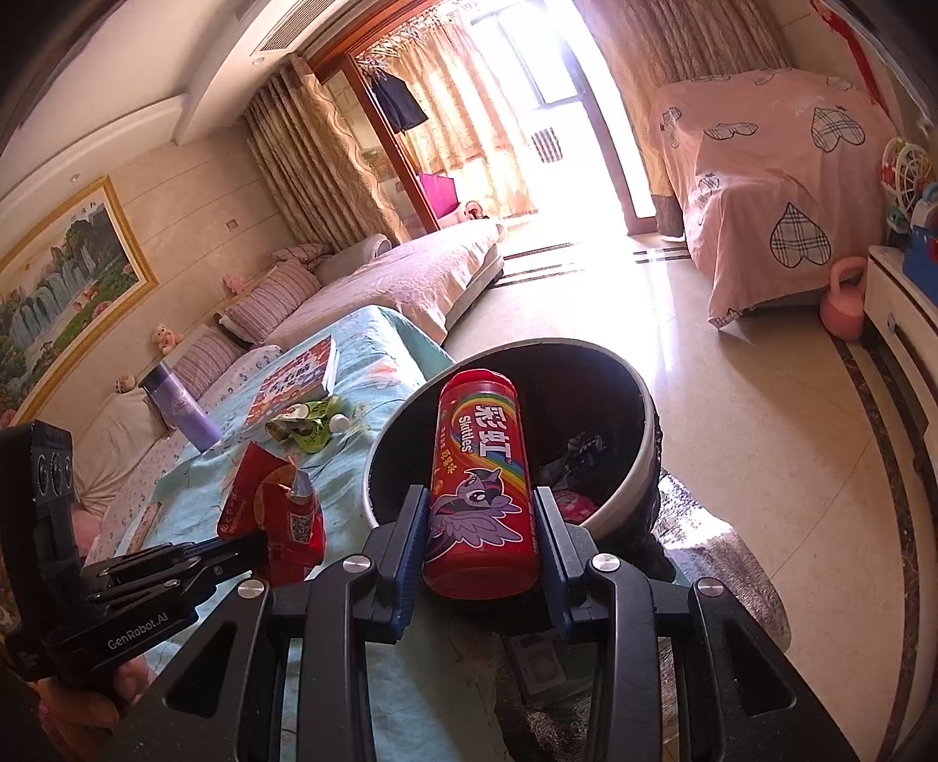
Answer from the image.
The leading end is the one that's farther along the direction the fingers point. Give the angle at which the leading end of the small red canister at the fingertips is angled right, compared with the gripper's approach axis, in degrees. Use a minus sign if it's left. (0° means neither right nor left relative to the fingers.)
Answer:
0
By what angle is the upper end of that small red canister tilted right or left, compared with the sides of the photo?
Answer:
left by 1 degree
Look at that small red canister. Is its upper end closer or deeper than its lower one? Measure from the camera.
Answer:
deeper
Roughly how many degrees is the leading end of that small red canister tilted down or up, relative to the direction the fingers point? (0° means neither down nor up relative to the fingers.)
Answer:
up by 25 degrees
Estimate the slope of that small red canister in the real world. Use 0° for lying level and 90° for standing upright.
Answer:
3 degrees
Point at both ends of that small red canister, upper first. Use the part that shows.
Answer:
(478,369) and (480,599)
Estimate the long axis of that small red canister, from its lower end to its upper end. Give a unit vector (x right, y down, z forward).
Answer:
(0.02, -0.60, 0.80)
